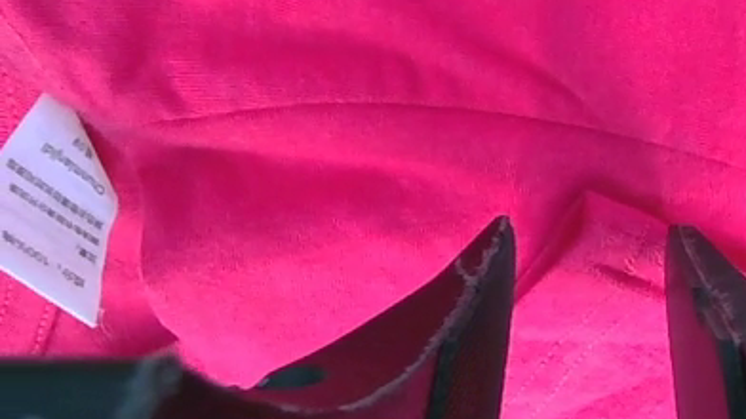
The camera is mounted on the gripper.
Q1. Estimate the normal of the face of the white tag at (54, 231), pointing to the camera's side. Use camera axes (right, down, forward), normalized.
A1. x=0.85, y=-0.34, z=-0.40

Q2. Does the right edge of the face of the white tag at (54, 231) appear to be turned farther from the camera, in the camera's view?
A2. yes

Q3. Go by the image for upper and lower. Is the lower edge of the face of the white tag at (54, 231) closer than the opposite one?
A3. yes

